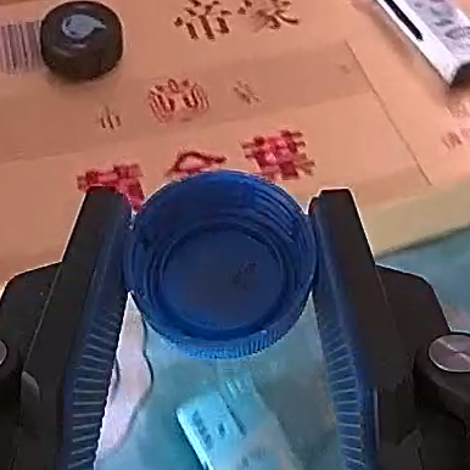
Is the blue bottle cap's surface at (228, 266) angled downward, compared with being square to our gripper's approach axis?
no
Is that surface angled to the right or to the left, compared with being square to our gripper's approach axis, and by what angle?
8° right
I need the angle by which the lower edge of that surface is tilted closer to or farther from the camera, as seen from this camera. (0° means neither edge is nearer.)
3° closer
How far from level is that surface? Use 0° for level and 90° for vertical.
27°
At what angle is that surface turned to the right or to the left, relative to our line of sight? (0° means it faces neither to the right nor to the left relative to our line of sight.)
7° right
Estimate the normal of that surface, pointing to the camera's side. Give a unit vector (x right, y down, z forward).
(0.14, -0.09, -0.99)
